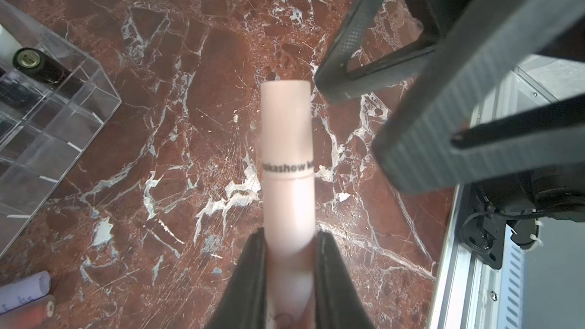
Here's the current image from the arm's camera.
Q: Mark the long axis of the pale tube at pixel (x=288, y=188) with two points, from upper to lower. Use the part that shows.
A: (x=285, y=80) and (x=292, y=328)
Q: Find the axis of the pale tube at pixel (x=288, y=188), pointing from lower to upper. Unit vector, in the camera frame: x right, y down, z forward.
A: (-0.03, -0.99, -0.15)
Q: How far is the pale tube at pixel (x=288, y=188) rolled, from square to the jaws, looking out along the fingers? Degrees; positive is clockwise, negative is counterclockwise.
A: -2
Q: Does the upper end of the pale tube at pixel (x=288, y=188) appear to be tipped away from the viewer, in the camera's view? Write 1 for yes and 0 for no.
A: 0
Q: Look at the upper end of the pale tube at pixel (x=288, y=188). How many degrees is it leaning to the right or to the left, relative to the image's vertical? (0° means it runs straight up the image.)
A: To the left by 2 degrees.
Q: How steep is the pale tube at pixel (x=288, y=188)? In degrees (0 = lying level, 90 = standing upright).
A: 19 degrees.
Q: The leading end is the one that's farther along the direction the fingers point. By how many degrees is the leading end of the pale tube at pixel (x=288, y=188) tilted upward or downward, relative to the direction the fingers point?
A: Upward by 59 degrees.
